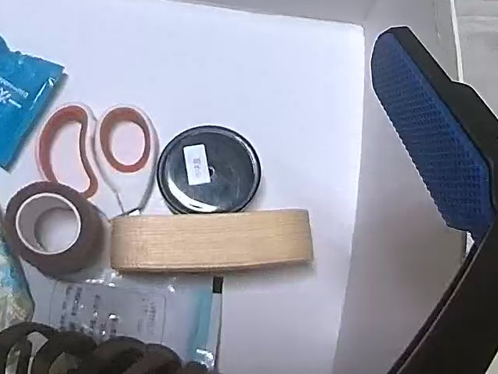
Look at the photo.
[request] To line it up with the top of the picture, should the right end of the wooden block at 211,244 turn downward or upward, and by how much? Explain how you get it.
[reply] Ends: right 311,236; left 111,242
Result: turn it 2° down
